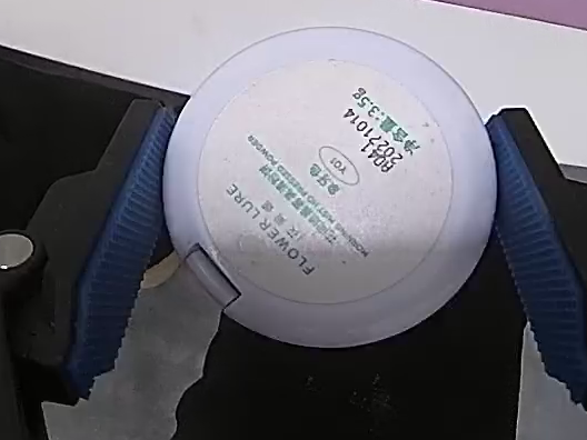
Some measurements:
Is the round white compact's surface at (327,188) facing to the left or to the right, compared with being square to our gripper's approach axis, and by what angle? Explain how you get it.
Normal (right, down, forward): [-0.09, -0.04, -1.00]
Fingers: [0.03, -0.61, 0.79]
Result: 4 degrees left.
